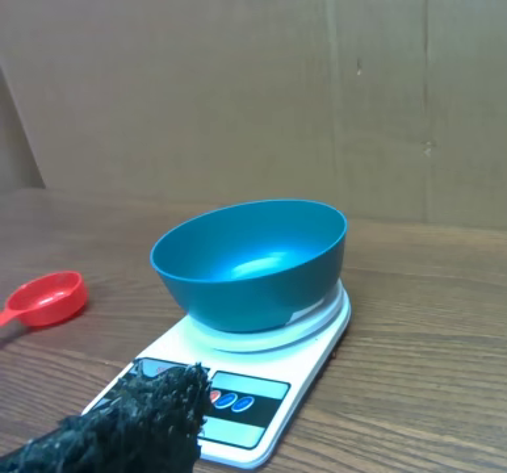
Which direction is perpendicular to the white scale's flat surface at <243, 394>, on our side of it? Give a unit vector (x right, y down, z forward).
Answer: x=-0.23, y=-0.85, z=-0.47
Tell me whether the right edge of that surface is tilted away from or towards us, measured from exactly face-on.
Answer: Towards
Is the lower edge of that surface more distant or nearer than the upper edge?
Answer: Nearer
